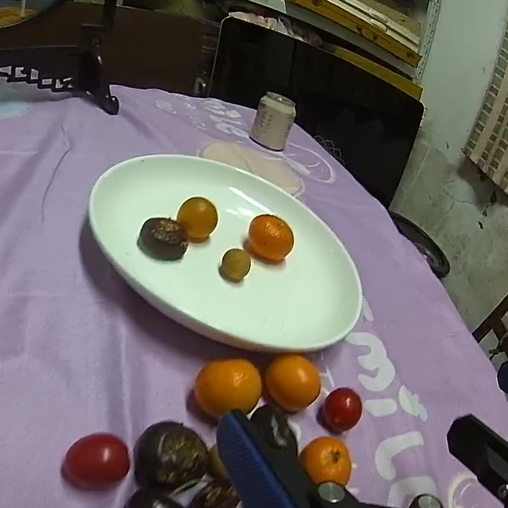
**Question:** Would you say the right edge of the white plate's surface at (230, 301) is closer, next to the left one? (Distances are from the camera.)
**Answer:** No.

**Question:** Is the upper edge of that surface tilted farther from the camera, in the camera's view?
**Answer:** Yes.

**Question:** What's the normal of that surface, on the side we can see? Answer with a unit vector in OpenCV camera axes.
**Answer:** [0.40, -0.74, -0.54]

